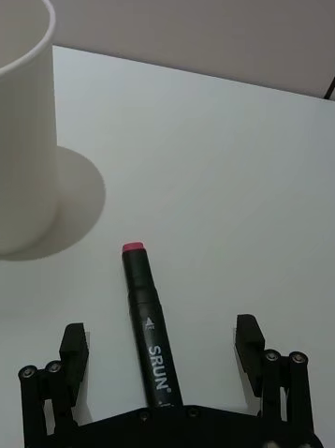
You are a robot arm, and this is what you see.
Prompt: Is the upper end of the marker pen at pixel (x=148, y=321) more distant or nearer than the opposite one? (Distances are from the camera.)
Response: more distant

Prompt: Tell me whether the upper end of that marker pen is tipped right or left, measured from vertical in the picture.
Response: left

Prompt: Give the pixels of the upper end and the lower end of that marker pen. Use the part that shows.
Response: (x=132, y=242) and (x=165, y=409)

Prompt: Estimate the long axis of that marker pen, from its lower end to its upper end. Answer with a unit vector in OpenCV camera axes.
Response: x=-0.22, y=-0.79, z=0.57

